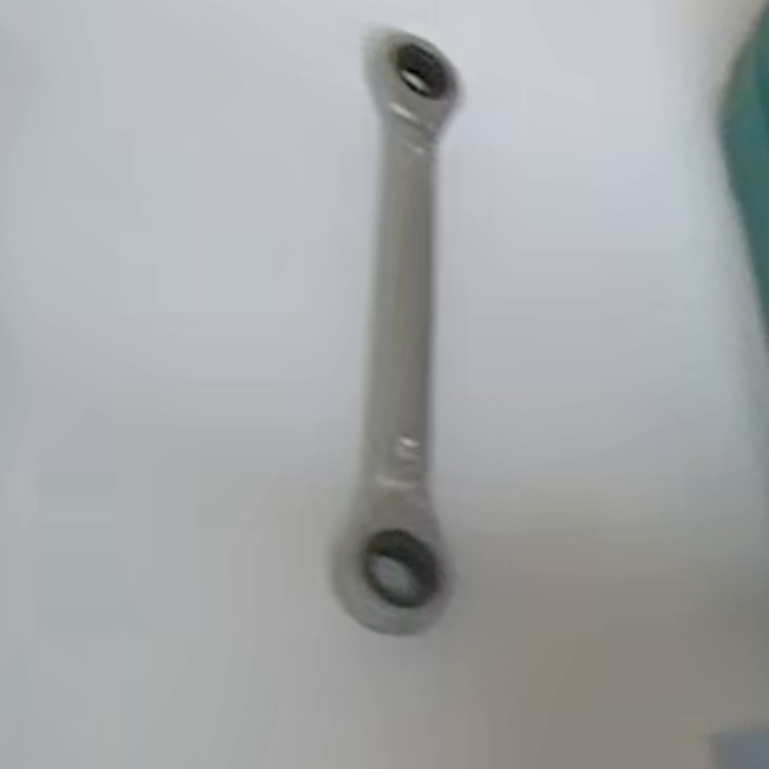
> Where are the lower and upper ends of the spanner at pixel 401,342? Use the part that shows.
387,632 and 415,36
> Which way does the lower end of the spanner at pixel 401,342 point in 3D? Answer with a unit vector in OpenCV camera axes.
x=-0.08, y=0.82, z=-0.56
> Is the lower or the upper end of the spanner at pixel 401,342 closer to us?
lower
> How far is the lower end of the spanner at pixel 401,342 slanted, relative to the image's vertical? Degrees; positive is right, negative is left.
-3
